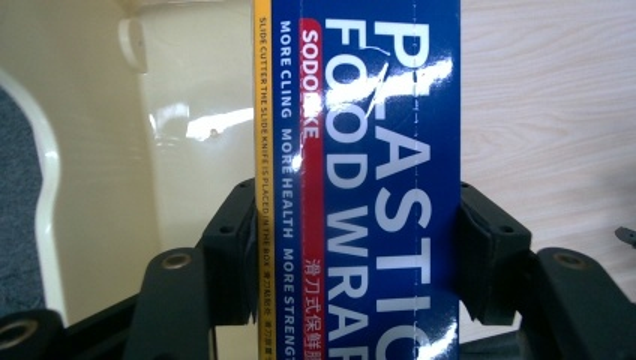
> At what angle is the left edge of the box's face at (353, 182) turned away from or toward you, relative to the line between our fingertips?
Toward me by 4°
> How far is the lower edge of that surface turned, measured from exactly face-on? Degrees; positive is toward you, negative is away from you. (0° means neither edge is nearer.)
-2
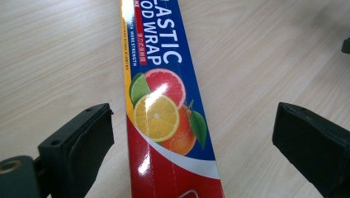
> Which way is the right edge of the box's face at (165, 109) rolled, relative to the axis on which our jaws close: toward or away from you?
Away from me
